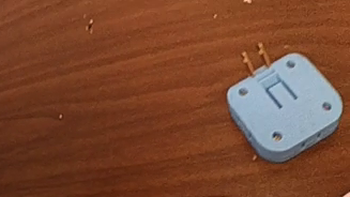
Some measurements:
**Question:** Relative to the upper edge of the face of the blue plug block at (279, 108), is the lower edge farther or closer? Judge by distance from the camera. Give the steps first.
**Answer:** Normal (right, down, forward): [-0.22, -0.54, -0.81]
Result: Closer.

